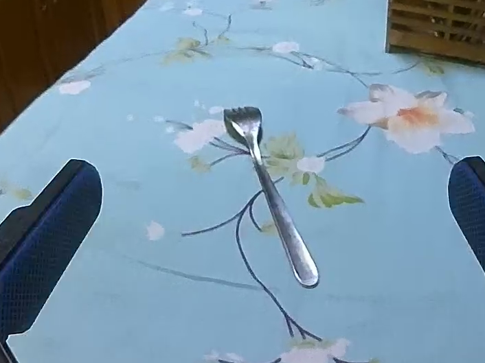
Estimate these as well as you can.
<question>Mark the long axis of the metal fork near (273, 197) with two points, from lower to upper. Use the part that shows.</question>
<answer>(311, 287) and (237, 105)</answer>
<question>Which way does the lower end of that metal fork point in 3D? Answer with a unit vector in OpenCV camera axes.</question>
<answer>x=0.21, y=0.65, z=-0.73</answer>
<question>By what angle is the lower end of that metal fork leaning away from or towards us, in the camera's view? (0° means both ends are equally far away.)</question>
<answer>46 degrees towards us</answer>
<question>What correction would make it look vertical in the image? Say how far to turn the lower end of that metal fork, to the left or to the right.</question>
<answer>turn it 22 degrees to the left</answer>
